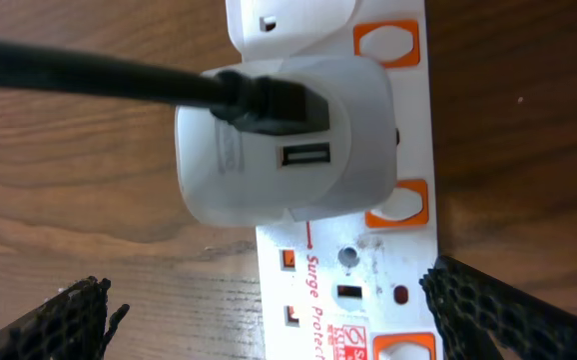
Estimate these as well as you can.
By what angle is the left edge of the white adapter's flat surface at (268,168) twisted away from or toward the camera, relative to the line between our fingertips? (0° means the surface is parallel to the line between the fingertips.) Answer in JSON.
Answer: {"direction": "away", "degrees": 21}
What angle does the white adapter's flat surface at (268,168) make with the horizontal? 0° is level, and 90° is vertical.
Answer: 1 degree
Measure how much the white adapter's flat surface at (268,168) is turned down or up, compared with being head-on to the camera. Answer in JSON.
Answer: {"direction": "down", "degrees": 4}
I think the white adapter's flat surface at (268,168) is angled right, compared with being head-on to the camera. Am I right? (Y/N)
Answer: N
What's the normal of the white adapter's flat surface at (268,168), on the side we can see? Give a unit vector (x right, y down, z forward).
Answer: [-0.27, 0.10, -0.96]
